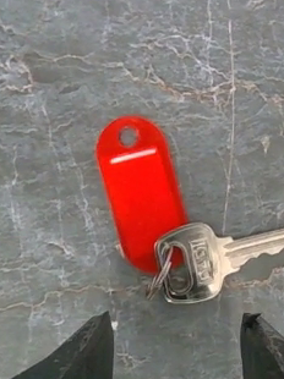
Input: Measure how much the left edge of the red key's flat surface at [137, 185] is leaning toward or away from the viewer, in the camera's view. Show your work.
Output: Normal (right, down, forward): [0.05, -0.08, -1.00]
Result: 2° toward.
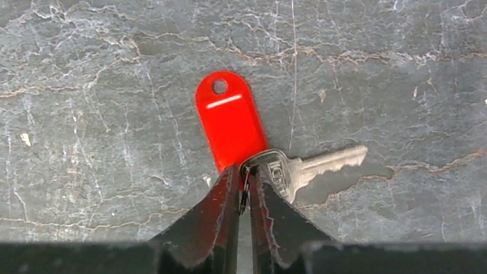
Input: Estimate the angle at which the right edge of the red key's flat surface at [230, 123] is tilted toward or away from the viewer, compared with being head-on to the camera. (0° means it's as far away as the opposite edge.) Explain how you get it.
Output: Normal (right, down, forward): [-0.01, 0.02, -1.00]
Result: 3° toward.
